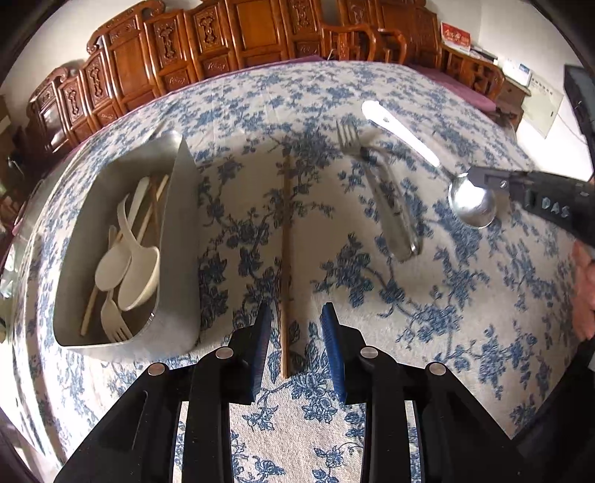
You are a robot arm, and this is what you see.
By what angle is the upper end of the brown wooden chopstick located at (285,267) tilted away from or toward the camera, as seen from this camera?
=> 35° away.
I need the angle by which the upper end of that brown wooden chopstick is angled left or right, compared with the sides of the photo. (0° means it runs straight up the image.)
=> 1° right.
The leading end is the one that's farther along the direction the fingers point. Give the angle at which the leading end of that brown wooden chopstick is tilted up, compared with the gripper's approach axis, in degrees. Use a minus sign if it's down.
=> 44
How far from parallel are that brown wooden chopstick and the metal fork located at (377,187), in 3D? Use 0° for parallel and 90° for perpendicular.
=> 8°.
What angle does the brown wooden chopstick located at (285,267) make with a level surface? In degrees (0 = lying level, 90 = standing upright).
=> 0°.
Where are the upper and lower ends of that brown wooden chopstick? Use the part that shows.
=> (288,156) and (284,378)
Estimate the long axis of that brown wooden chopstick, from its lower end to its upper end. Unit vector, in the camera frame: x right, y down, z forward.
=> [-0.01, -0.84, 0.55]
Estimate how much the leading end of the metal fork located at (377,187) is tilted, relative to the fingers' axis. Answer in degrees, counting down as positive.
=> -44
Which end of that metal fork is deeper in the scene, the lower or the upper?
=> Upper.
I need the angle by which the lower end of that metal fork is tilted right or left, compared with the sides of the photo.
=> 28° right.
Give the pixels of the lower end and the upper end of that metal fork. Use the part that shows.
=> (409,258) and (337,121)
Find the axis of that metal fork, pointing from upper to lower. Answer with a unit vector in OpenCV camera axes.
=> [0.15, 0.82, -0.55]
